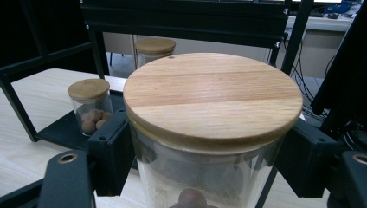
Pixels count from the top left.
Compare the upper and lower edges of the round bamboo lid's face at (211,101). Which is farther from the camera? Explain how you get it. Normal (right, down, forward): (0.01, -0.81, -0.58)
Result: upper
